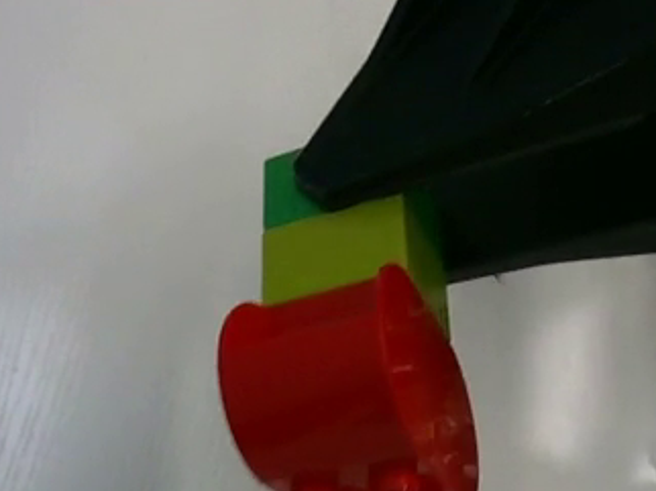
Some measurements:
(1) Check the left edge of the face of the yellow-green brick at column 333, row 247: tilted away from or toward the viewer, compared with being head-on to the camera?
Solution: away
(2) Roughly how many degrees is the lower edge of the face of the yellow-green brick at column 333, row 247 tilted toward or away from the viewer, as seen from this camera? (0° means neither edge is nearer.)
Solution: toward by 39°
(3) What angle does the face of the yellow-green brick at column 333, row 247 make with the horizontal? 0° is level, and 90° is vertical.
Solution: 69°
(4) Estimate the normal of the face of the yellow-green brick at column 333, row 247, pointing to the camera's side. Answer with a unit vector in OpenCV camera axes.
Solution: (-0.33, -0.59, -0.74)
